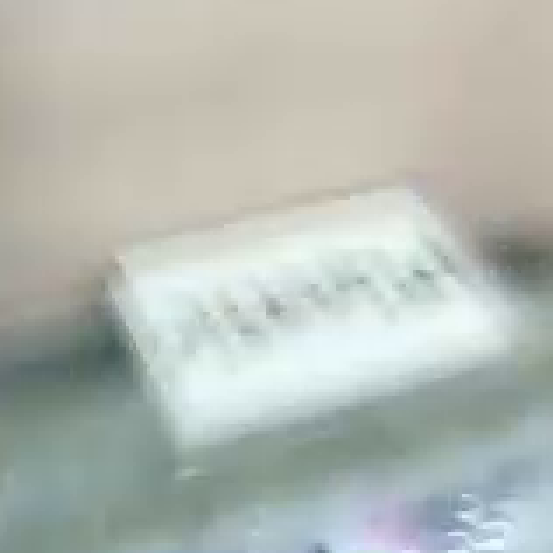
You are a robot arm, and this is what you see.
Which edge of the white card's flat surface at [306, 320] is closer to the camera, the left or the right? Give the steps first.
Normal (right, down, forward): x=0.08, y=-0.77, z=-0.63
Result: the left edge
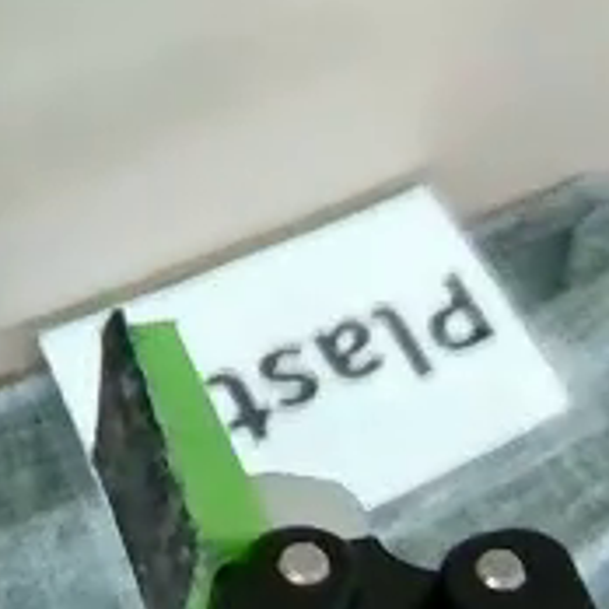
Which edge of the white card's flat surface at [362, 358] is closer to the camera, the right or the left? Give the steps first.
Normal (right, down, forward): x=0.11, y=-0.59, z=-0.80
Result: the left edge
